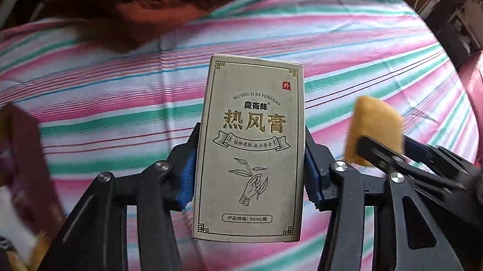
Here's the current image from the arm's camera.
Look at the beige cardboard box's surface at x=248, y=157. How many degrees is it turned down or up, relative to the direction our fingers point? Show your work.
Normal (right, down, forward): x=0.07, y=-0.16, z=-0.99
Fingers: x=0.03, y=-0.54, z=0.84
Result: up by 42 degrees
